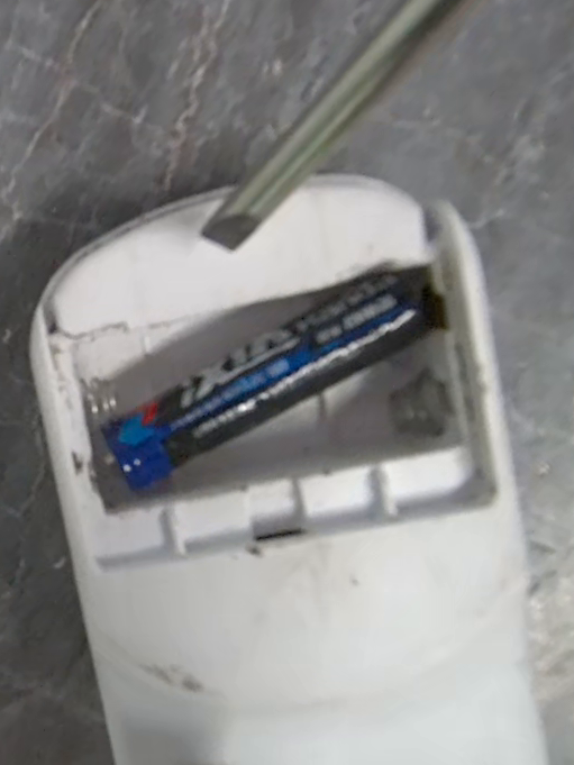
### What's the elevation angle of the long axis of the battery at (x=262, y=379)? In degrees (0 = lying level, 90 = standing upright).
4 deg

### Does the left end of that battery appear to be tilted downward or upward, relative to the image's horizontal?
downward

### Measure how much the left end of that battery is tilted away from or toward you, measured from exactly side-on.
toward me by 4 deg

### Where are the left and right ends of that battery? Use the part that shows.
(x=116, y=463) and (x=435, y=279)

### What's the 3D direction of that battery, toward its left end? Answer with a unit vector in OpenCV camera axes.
[-0.86, 0.50, -0.08]

